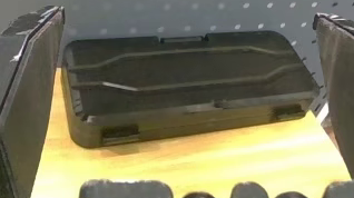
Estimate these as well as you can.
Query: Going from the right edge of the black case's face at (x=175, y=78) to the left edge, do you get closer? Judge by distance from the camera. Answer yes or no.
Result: Yes.
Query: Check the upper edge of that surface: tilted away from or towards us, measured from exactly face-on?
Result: Away.
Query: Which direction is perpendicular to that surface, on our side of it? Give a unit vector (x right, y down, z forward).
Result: [0.28, -0.60, -0.75]
